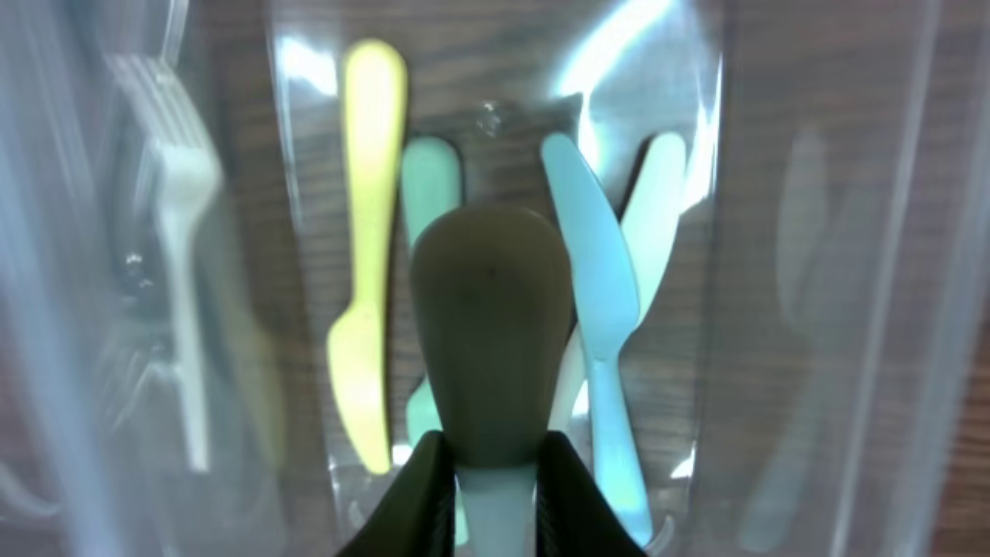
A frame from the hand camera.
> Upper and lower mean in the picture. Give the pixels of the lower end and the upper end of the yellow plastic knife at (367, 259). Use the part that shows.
(355, 474) and (381, 41)
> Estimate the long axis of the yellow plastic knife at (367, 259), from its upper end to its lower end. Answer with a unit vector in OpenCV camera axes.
[-0.13, 0.95, 0.29]
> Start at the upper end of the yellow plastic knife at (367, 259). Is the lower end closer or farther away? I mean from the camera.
Farther away
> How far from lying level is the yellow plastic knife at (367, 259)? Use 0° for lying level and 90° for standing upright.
1°
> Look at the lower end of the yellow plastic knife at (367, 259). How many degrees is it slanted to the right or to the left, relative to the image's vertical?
3° to the left
